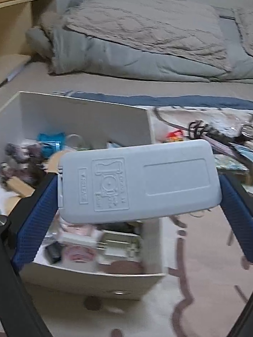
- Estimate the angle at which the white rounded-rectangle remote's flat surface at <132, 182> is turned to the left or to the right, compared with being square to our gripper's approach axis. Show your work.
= Normal (right, down, forward): [-0.04, -0.23, -0.97]
Fingers: [0.04, -0.48, 0.88]
Result: 0 degrees.
